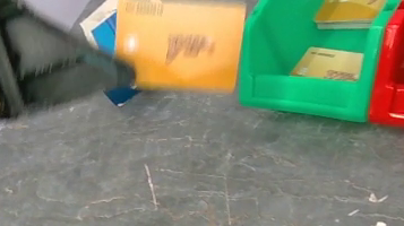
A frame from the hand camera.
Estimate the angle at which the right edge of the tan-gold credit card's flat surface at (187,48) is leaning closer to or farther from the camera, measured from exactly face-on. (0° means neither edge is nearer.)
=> Closer by 6°
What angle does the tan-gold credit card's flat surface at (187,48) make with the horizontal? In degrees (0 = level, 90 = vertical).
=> 51°
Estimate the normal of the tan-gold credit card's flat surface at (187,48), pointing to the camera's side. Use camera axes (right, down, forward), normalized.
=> (-0.06, 0.07, -1.00)
